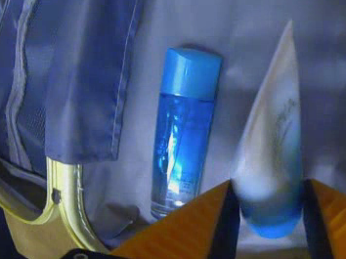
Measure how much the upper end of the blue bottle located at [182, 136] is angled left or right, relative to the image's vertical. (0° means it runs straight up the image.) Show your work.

Ends: upper [198, 50]; lower [170, 221]
Result: Right by 9 degrees

